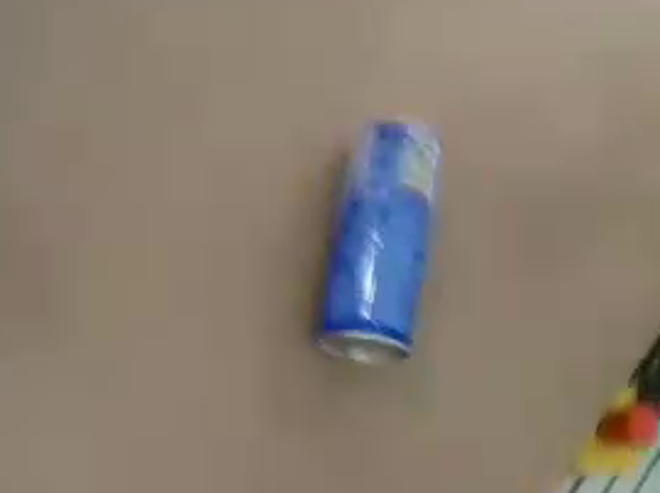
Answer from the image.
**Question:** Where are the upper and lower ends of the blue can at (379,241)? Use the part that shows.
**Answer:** (401,121) and (362,362)

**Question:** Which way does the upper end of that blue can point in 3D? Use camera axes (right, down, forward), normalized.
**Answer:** [0.14, -0.90, 0.40]

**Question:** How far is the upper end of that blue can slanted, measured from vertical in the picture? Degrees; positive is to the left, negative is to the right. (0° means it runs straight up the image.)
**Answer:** -9

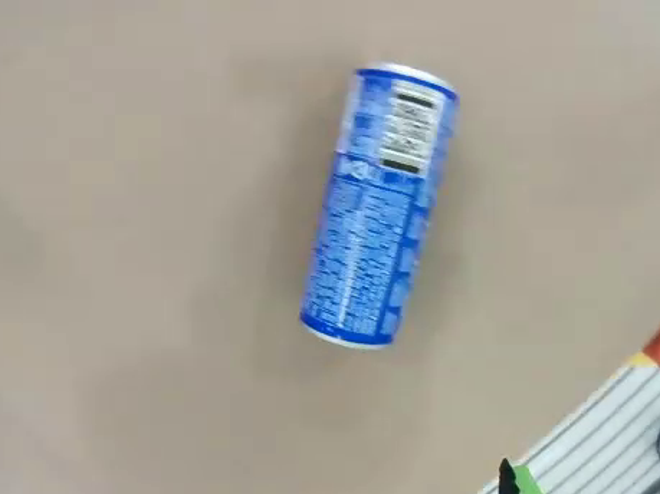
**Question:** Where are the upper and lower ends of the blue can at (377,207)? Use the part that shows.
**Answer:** (407,67) and (346,345)

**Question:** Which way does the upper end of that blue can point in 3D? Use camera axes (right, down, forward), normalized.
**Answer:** [0.20, -0.97, -0.13]

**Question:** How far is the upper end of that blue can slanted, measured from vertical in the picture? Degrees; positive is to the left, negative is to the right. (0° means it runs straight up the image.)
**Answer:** -12

